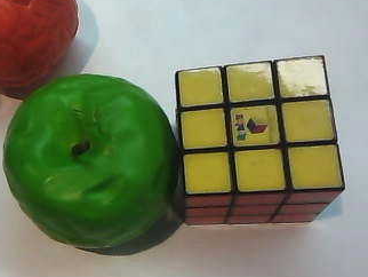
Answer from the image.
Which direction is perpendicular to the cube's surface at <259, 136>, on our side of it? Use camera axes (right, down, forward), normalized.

[0.00, -0.34, -0.94]

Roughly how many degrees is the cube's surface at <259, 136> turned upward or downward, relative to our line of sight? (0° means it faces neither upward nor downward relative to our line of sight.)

20 degrees upward

